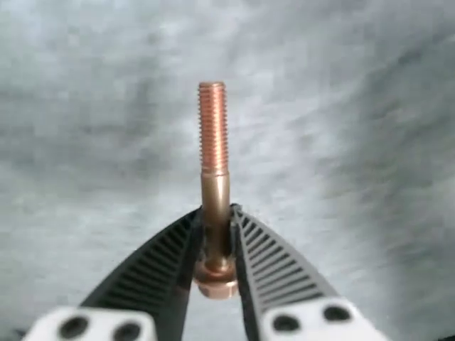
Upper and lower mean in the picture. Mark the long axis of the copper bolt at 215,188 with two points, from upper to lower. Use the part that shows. 213,82 and 218,298
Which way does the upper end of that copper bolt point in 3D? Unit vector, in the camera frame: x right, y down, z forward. [-0.02, -0.98, -0.18]
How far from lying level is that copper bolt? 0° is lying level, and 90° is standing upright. 16 degrees
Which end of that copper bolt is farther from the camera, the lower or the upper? lower
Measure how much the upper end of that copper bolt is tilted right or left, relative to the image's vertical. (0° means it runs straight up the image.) left by 1 degree
